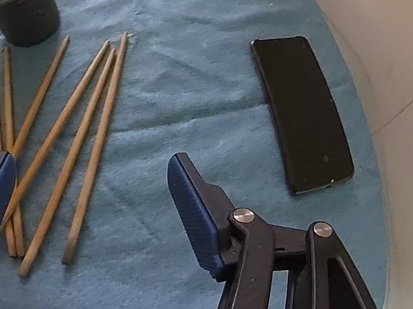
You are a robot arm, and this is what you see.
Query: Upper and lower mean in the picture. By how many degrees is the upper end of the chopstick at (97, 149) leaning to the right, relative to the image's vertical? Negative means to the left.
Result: 15
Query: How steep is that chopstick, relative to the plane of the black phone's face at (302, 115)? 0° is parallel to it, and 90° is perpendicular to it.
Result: 1°
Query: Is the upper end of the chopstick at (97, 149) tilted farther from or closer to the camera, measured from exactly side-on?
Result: farther
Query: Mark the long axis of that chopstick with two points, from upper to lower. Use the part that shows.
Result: (126, 32) and (65, 264)
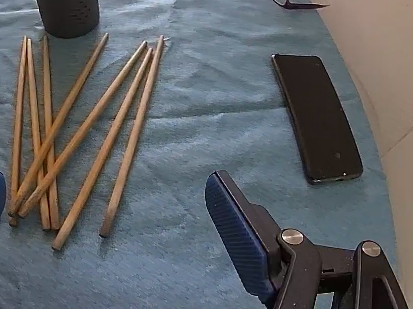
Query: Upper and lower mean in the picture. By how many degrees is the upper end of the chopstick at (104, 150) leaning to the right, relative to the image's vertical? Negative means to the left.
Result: 26
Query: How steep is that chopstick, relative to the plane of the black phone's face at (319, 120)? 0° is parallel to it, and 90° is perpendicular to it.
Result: 1°
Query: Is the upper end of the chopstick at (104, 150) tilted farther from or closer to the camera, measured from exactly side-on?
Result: farther
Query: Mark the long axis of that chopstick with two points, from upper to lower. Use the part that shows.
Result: (151, 49) and (55, 250)
